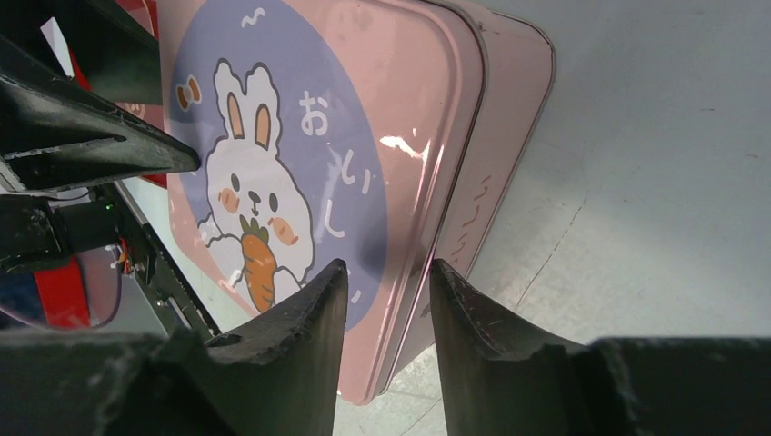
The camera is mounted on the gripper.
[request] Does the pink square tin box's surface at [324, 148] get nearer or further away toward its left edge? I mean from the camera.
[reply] further away
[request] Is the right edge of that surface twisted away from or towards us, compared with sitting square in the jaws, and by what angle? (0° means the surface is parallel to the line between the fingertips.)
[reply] 38° towards us
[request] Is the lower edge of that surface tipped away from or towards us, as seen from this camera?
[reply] away from us
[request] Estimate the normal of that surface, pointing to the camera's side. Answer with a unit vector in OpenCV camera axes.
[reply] (-0.63, 0.28, -0.72)
